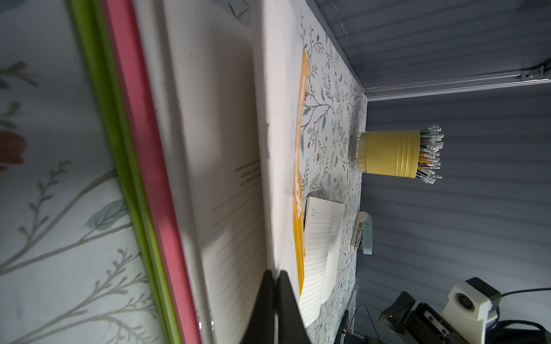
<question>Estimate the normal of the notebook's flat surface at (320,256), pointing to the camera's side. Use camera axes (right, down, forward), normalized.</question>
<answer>x=0.84, y=0.09, z=-0.53</answer>
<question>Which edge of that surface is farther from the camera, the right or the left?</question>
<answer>The right edge</answer>
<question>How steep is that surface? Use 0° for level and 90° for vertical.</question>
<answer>1°</answer>
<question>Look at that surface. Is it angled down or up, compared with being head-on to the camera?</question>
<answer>Down</answer>
